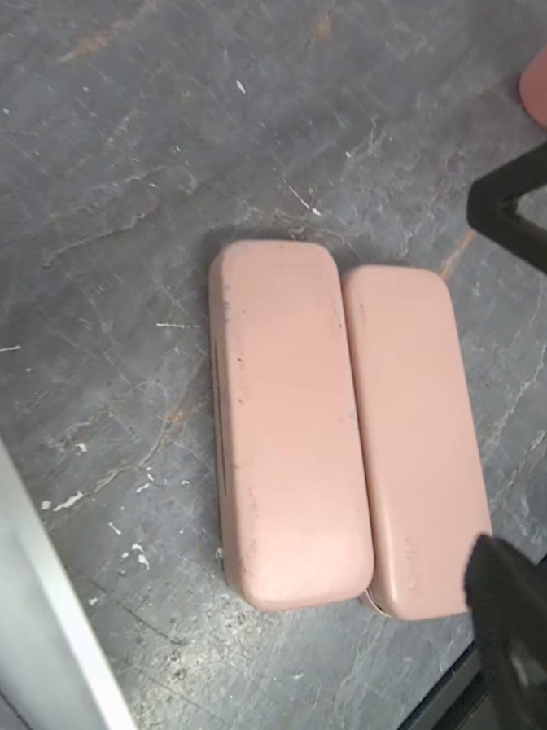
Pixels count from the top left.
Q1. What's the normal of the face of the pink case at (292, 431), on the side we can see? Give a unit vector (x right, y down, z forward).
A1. x=0.38, y=-0.14, z=-0.91

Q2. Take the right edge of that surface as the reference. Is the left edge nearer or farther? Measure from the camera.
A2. Nearer

